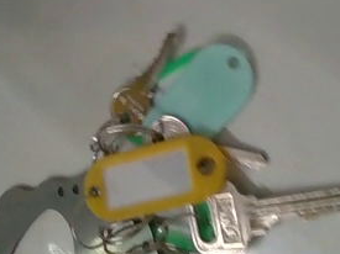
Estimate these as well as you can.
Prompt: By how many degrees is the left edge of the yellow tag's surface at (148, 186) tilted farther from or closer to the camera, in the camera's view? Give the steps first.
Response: Normal (right, down, forward): x=-0.34, y=-0.05, z=-0.94
Result: Farther from the camera by 22°.

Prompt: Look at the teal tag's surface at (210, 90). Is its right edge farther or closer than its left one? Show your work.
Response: Normal (right, down, forward): x=-0.59, y=0.11, z=-0.80
Result: Closer.

